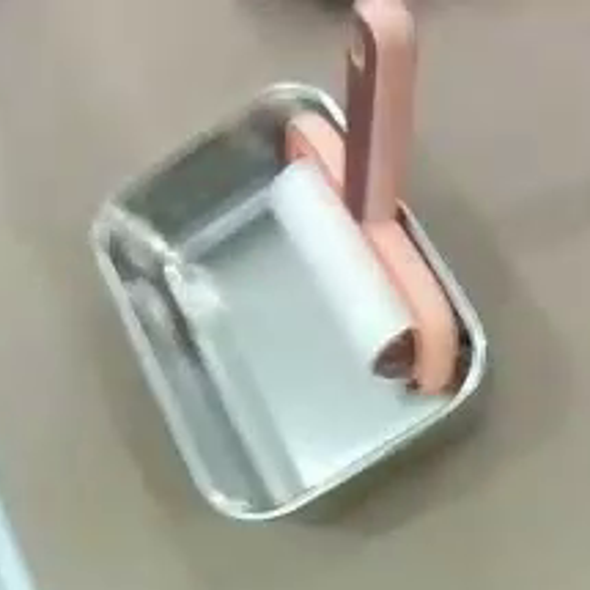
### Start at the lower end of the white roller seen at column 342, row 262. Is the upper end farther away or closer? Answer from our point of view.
farther away

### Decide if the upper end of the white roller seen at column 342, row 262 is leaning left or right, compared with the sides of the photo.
left

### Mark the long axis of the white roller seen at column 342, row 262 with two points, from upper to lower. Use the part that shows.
column 285, row 168 and column 397, row 358

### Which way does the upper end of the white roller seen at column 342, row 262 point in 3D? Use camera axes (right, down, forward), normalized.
[-0.42, -0.77, 0.48]

